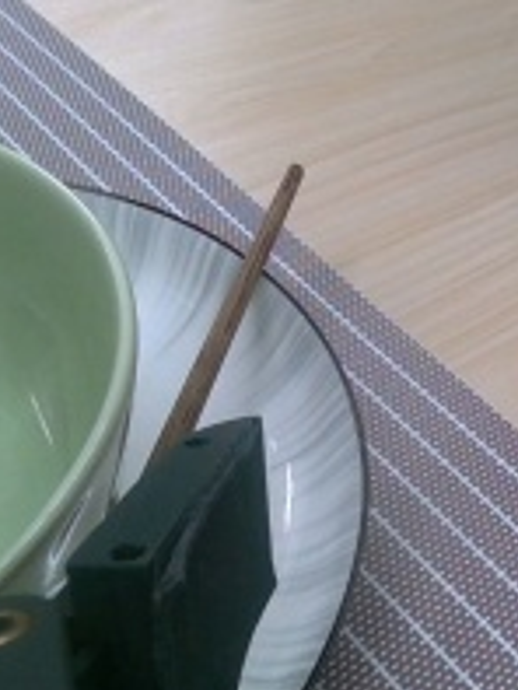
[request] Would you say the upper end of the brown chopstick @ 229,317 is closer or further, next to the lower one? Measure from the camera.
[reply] further
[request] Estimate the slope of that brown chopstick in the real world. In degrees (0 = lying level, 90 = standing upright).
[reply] 0 degrees
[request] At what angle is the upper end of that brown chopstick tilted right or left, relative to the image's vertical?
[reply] right by 25 degrees
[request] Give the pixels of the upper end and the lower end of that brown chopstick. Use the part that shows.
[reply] 299,166 and 161,468
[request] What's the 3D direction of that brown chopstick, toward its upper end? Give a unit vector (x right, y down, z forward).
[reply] [0.28, -0.69, 0.67]
